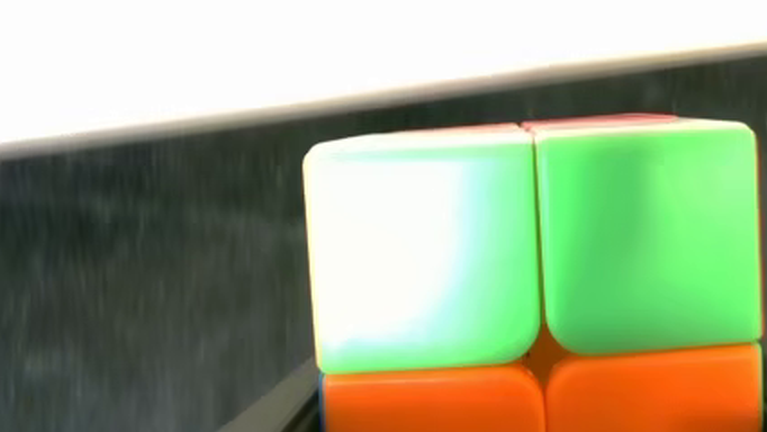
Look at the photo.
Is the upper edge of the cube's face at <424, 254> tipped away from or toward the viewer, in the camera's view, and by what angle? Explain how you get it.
Normal (right, down, forward): [-0.26, 0.12, -0.96]
Result: toward by 11°
